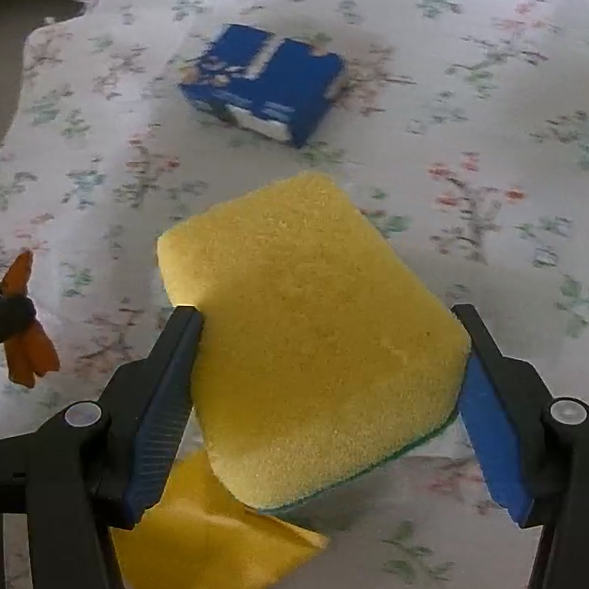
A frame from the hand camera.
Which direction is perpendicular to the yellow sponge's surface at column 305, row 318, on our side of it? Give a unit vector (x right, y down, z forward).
[-0.20, -0.64, -0.74]
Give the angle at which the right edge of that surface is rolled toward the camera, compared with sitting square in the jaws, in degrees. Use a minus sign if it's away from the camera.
9
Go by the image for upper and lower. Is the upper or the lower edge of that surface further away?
upper
